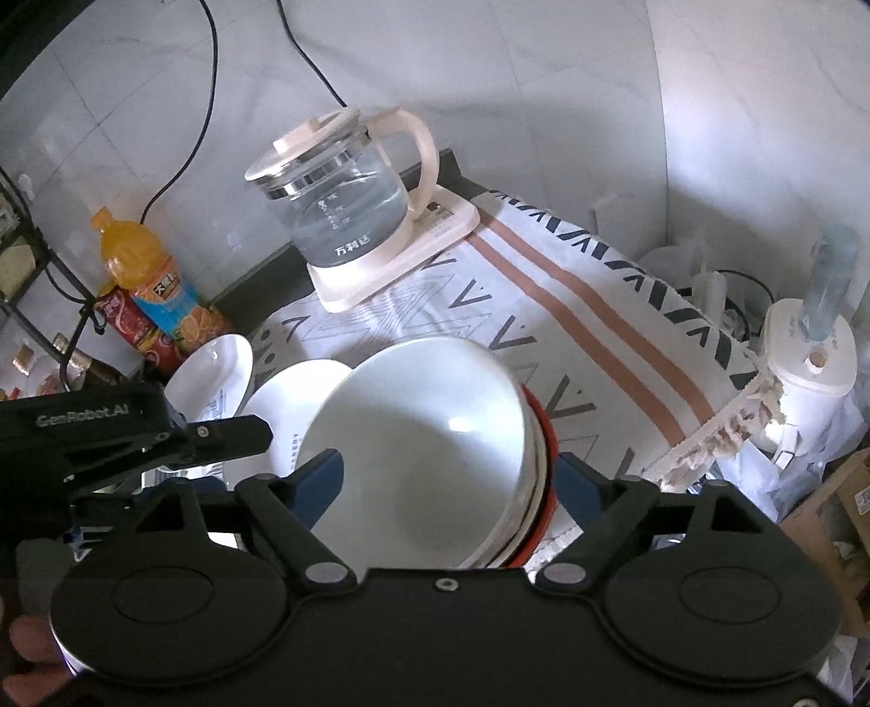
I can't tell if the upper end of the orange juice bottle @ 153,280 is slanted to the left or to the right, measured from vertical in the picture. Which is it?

To the left

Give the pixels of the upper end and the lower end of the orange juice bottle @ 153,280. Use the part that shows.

99,209 and 213,348

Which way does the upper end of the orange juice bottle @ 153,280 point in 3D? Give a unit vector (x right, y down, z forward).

[-0.39, -0.66, -0.64]

